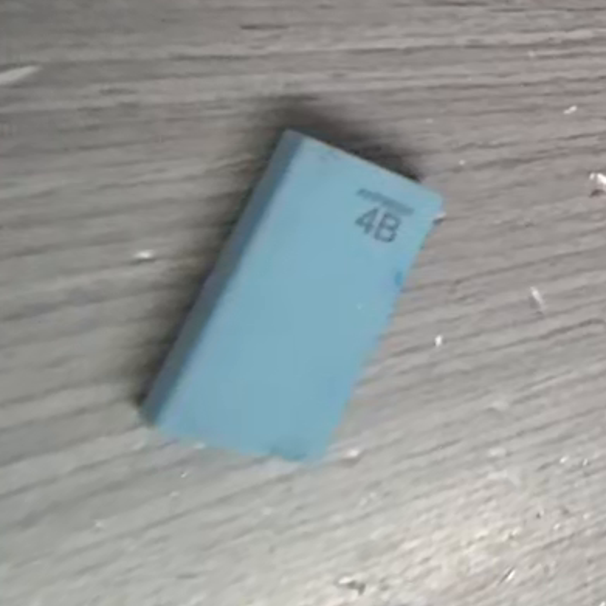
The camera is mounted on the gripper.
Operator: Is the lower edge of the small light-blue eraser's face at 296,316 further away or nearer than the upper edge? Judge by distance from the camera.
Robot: Further away
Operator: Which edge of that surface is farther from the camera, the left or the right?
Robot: The right edge
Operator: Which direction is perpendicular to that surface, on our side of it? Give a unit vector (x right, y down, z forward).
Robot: x=0.33, y=0.24, z=-0.91
